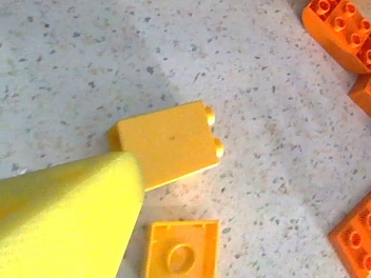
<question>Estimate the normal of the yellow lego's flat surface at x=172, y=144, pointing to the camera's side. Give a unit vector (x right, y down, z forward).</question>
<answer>x=0.26, y=-0.13, z=-0.96</answer>
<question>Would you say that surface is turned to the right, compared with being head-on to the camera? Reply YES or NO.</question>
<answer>YES</answer>
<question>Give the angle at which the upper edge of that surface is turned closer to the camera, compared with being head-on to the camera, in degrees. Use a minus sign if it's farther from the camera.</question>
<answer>-7</answer>
